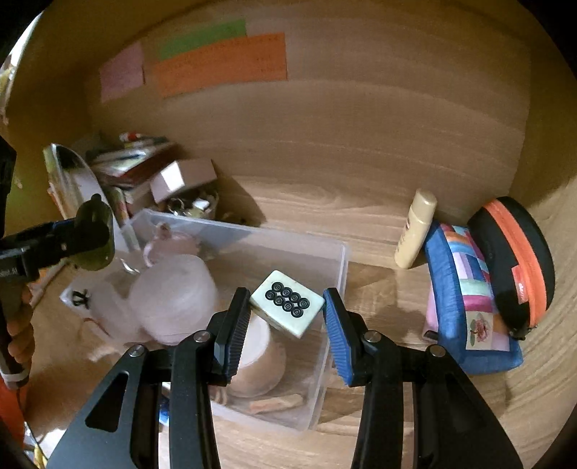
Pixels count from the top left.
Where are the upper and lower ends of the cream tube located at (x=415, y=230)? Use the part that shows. (x=428, y=191) and (x=400, y=268)
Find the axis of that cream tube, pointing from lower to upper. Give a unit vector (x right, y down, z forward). (-0.02, -0.78, -0.62)
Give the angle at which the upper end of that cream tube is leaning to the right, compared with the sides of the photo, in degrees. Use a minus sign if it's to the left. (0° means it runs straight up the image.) 20
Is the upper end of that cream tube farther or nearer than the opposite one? nearer
